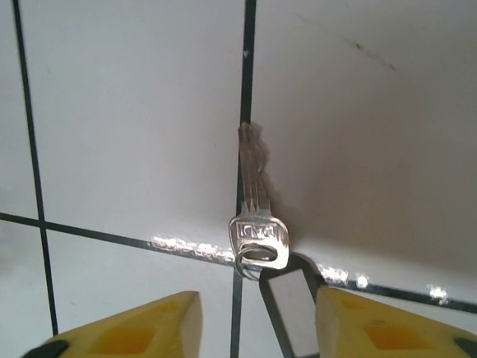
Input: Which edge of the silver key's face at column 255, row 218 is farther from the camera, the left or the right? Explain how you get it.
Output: Normal (right, down, forward): x=-0.33, y=0.20, z=-0.92
Result: left
